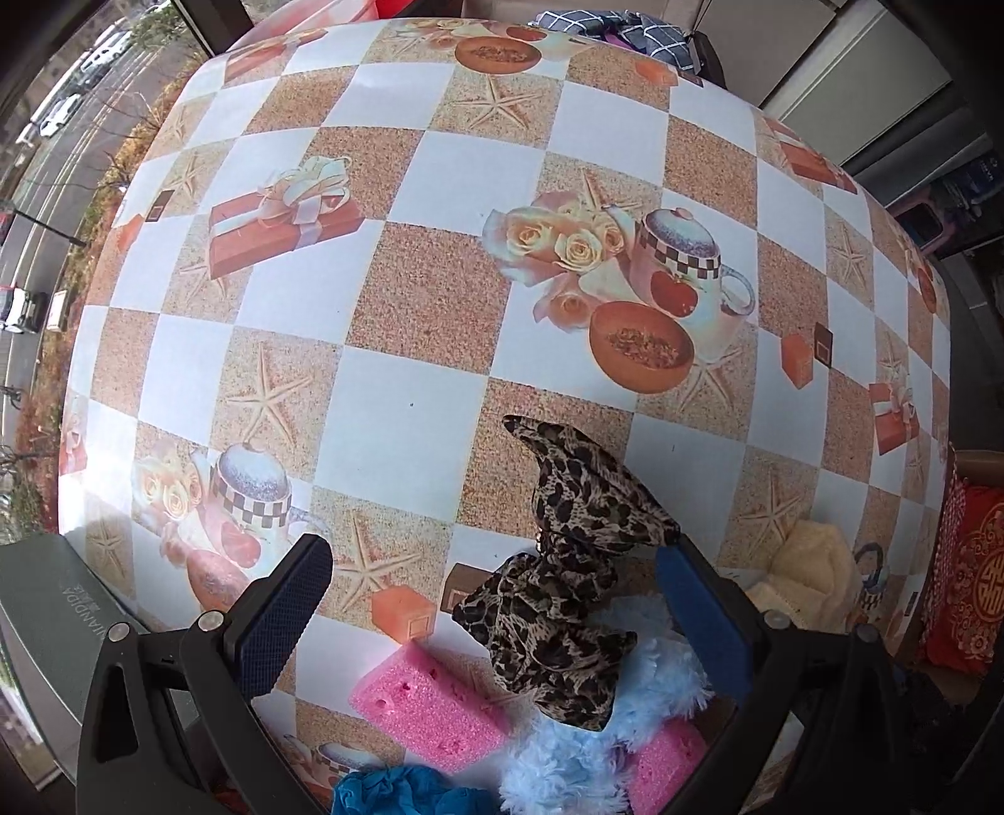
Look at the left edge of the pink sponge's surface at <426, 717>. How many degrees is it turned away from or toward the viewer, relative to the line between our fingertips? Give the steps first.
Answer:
Normal (right, down, forward): x=0.06, y=-0.09, z=-0.99
Line between the fingertips: x=1.00, y=0.01, z=0.04
Result: toward by 1°
